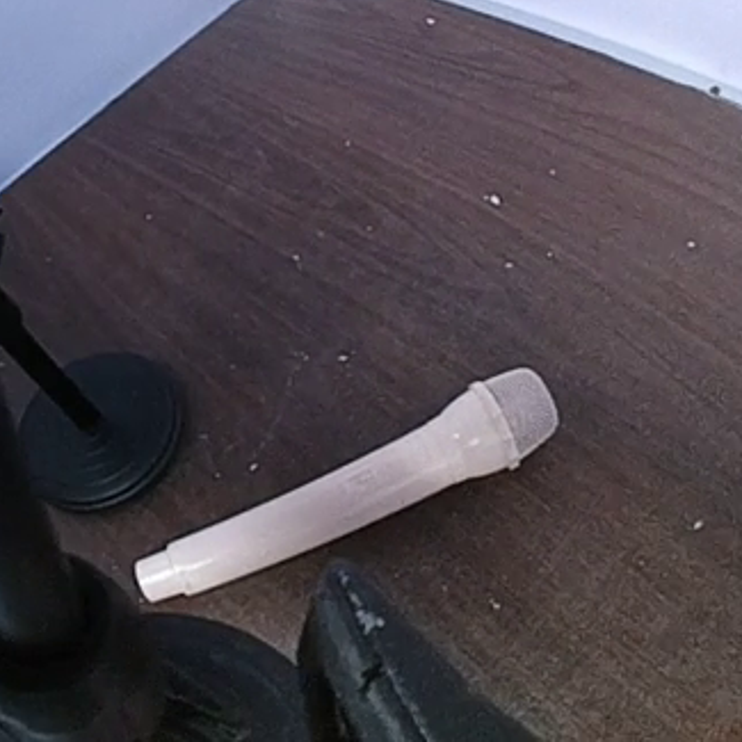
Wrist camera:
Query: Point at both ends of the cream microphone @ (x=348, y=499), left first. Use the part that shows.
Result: (x=139, y=587) and (x=548, y=392)
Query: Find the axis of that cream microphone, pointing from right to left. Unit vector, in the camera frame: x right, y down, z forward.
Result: x=-0.89, y=0.45, z=-0.01
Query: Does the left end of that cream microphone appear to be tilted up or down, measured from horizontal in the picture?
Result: Down
